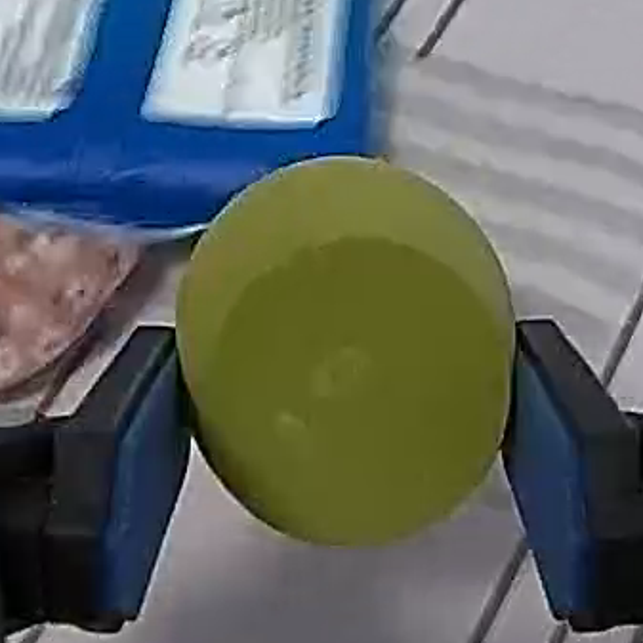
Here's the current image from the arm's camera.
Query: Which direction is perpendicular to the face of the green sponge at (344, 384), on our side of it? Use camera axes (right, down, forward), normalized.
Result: (-0.01, 0.27, -0.96)
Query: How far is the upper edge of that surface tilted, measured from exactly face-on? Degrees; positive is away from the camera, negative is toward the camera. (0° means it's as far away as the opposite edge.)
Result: -18
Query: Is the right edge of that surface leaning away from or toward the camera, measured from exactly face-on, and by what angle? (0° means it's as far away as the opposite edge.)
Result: 0 degrees
